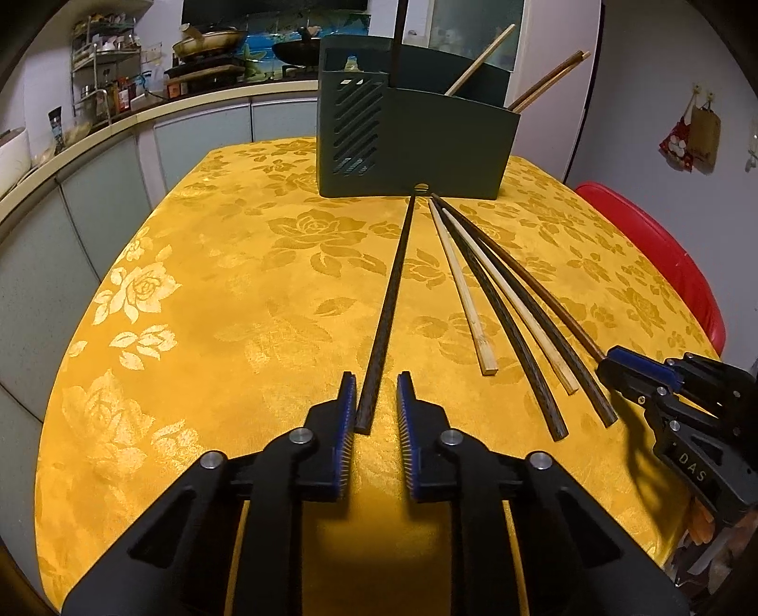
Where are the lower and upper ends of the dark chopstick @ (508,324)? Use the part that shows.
(561,439) and (442,215)
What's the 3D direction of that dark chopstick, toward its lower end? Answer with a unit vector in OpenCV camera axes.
(0.14, 0.70, -0.70)
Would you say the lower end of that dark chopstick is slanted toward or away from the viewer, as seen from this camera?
toward
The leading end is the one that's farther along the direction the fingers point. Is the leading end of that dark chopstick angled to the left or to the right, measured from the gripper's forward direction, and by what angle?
left by 9 degrees
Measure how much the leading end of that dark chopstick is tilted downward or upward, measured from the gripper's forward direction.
up by 30 degrees
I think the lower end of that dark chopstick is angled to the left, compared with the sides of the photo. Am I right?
nope
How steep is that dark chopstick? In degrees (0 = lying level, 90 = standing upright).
1 degree
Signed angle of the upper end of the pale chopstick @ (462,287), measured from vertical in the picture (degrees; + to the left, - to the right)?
19
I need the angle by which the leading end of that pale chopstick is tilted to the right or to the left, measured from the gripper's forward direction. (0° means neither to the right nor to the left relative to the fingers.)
left by 1 degree
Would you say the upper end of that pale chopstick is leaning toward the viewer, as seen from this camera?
nope
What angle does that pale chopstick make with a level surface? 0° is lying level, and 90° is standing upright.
0 degrees
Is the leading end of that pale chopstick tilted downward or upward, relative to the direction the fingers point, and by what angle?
up by 31 degrees
